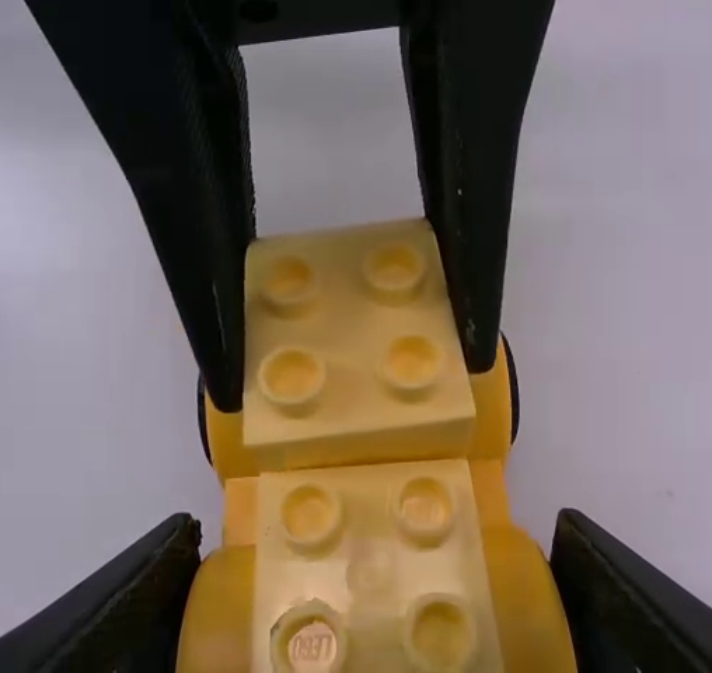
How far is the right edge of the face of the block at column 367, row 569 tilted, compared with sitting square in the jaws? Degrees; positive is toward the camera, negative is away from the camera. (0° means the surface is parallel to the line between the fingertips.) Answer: 4
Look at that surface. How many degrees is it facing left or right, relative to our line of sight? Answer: left by 6 degrees
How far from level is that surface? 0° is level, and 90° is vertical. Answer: 4 degrees
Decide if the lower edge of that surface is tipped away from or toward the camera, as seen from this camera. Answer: toward
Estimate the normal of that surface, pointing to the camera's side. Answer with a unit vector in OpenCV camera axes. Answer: x=-0.11, y=-0.60, z=-0.79
